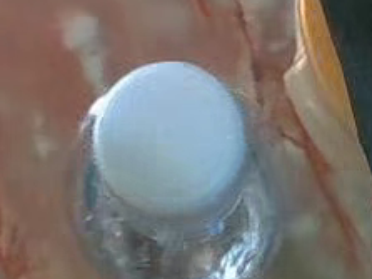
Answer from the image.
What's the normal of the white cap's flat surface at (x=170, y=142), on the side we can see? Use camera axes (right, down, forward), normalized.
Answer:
(-0.04, -0.21, -0.98)
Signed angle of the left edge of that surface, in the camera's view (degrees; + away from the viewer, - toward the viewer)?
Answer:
3
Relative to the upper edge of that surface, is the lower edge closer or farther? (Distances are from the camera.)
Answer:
Closer.
